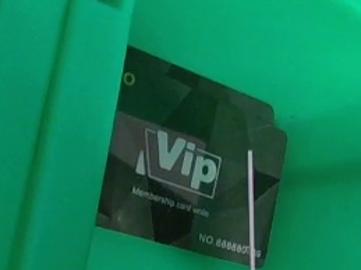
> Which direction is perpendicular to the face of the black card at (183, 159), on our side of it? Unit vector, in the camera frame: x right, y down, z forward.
(0.48, -0.16, -0.86)
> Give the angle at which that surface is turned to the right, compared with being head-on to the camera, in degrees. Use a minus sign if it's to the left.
29
